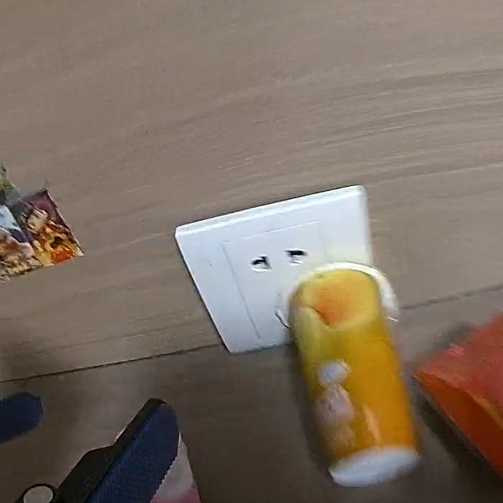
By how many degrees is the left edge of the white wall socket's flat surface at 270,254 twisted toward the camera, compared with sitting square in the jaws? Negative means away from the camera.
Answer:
10
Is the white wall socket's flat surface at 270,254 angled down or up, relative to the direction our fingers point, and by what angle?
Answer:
24° down
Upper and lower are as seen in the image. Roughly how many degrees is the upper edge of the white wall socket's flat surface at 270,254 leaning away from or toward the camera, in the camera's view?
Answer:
34° toward
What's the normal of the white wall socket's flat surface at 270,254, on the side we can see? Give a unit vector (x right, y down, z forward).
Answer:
x=-0.01, y=0.56, z=-0.83
